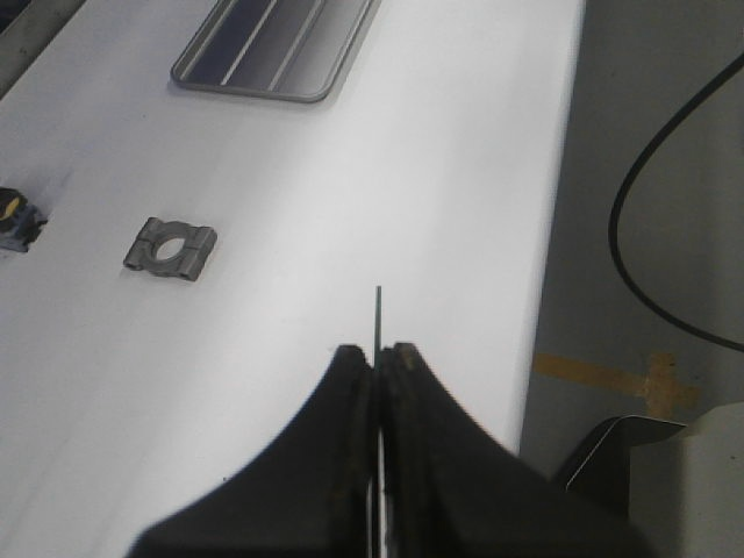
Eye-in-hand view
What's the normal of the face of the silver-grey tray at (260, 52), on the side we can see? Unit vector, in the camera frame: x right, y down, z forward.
x=-0.10, y=-0.47, z=-0.88
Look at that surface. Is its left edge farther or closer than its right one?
farther
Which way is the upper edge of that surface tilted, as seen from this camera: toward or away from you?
away from me
